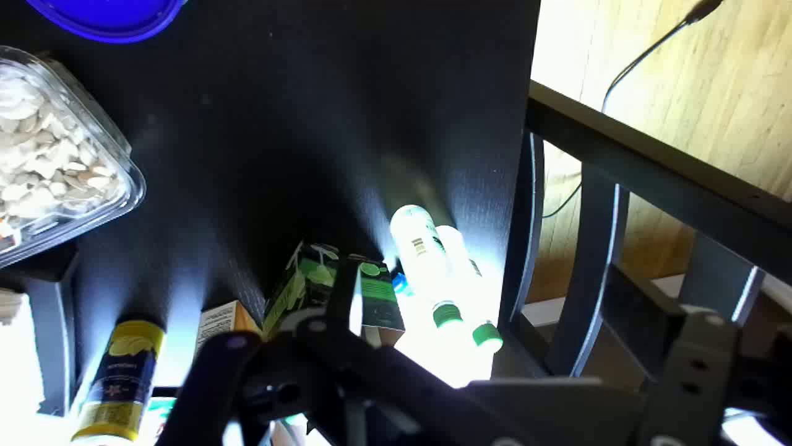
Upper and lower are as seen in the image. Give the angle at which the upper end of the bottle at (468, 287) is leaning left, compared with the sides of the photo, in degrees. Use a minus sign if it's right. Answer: 18
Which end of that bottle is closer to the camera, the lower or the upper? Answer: Lower
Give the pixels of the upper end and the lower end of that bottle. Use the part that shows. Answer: (447, 223) and (490, 354)
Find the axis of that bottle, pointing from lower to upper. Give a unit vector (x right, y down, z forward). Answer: [-0.13, -0.66, 0.74]
